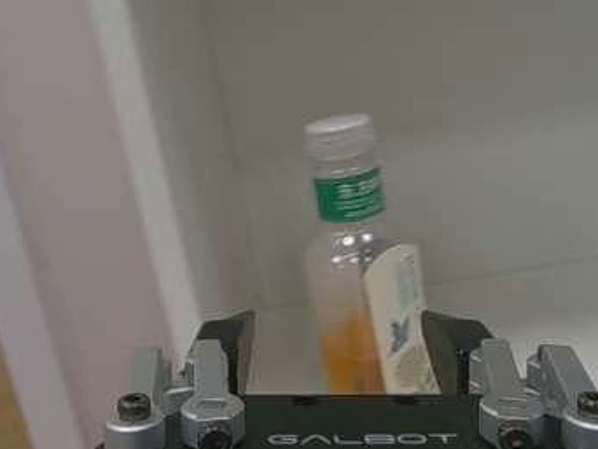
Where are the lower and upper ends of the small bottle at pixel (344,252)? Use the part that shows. (344,394) and (343,116)
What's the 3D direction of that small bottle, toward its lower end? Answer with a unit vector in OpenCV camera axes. (0.02, 0.97, 0.26)
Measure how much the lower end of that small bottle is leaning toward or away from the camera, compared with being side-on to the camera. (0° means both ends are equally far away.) 18° away from the camera
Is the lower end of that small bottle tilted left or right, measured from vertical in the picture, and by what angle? 0°
